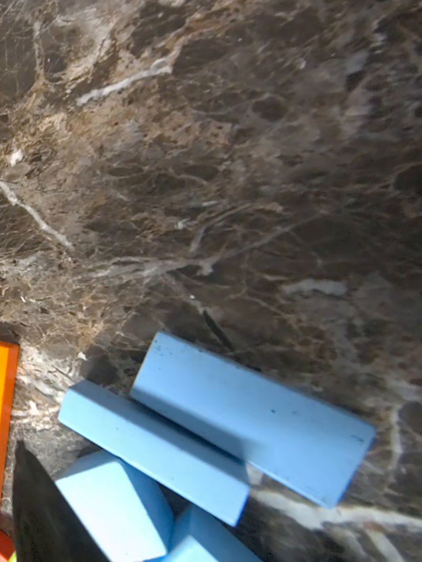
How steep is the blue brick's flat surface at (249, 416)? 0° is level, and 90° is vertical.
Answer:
1 degree
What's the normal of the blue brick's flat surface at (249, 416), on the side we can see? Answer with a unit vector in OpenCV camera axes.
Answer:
x=0.02, y=-0.07, z=-1.00
